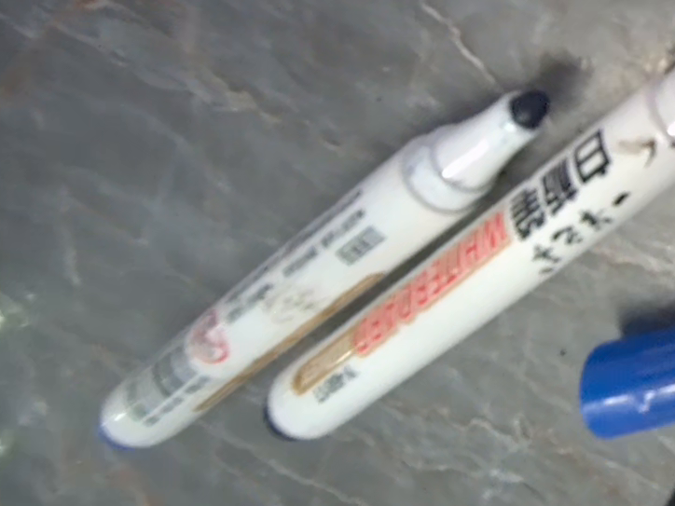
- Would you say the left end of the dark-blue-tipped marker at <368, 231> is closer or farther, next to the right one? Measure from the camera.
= Farther
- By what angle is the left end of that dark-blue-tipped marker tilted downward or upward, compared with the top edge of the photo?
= 39° down
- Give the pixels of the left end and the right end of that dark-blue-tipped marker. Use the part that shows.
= <107, 441> and <543, 89>
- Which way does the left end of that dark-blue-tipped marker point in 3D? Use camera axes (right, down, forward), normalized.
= x=-0.44, y=0.40, z=0.80
